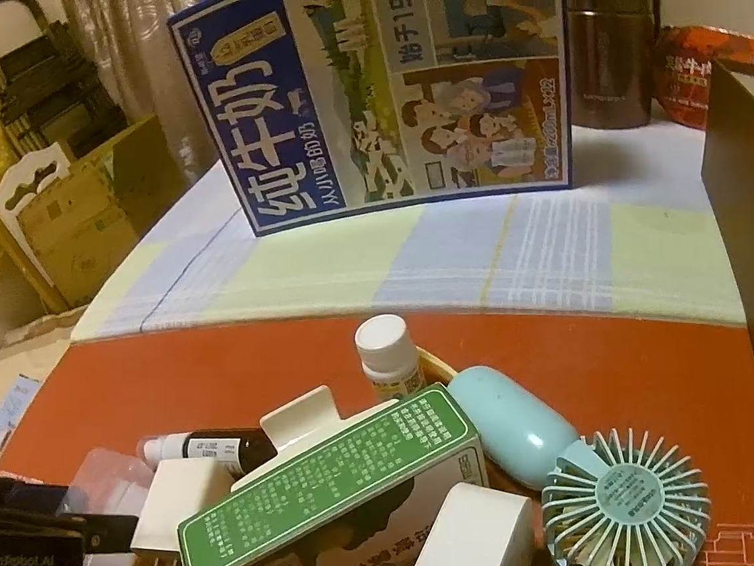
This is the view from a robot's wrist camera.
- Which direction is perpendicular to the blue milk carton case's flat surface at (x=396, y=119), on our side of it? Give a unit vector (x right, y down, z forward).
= [-0.12, 0.61, -0.78]
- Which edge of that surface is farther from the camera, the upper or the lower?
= the lower edge
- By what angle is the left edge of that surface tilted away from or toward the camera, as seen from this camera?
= away from the camera by 7 degrees
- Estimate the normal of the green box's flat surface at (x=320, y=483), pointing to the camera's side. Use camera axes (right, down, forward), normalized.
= [-0.24, -0.79, -0.57]
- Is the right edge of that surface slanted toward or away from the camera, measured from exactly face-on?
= toward the camera
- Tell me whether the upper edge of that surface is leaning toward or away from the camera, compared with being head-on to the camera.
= away from the camera
